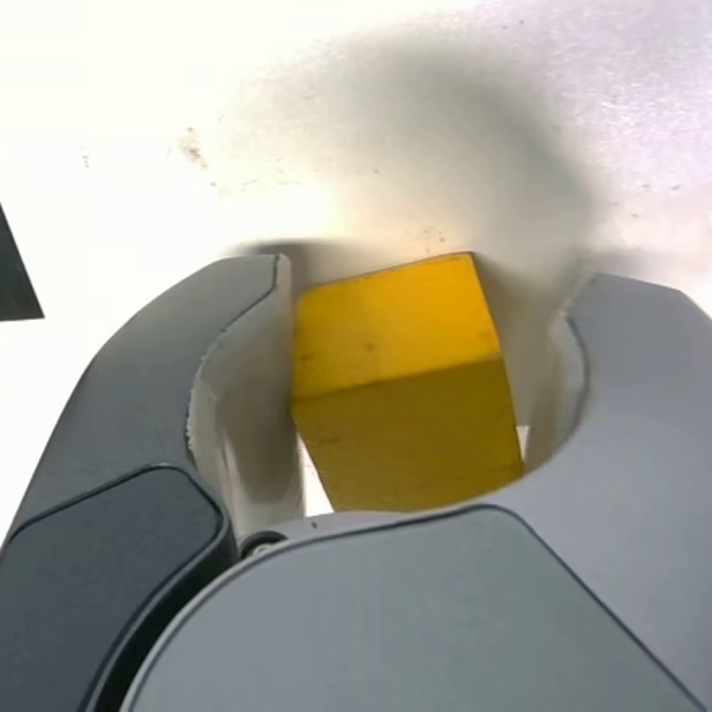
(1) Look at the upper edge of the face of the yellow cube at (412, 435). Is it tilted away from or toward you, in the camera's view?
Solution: Toward me
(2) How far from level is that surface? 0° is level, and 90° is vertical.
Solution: 5°
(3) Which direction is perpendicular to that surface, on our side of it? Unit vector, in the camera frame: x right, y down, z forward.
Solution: [0.05, 0.54, -0.84]
